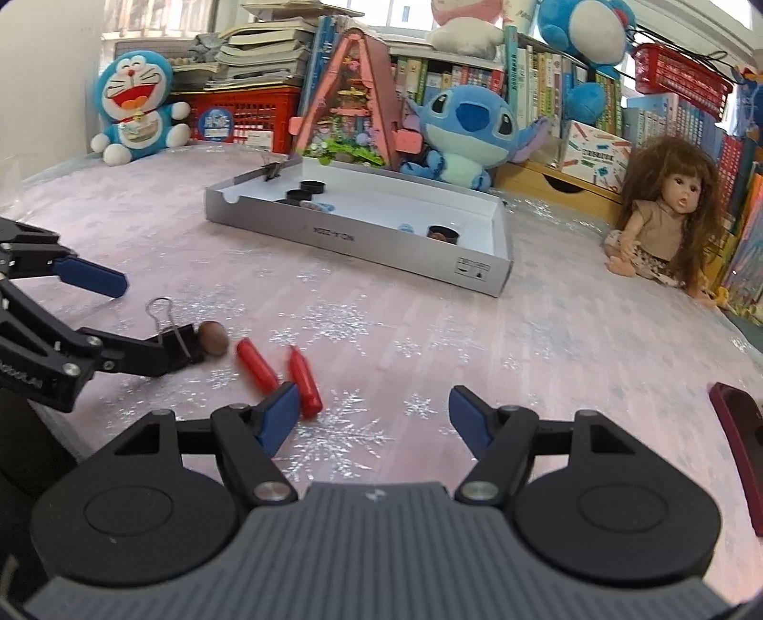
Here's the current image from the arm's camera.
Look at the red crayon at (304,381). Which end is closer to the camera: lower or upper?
The lower end

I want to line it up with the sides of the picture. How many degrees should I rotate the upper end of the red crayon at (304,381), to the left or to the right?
Turn it to the right by 20 degrees

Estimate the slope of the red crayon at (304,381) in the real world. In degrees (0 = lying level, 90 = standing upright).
2 degrees

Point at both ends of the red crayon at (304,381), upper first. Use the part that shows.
(291,346) and (316,416)

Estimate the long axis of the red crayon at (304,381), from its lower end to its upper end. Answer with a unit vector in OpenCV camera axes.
[-0.40, -0.61, 0.68]

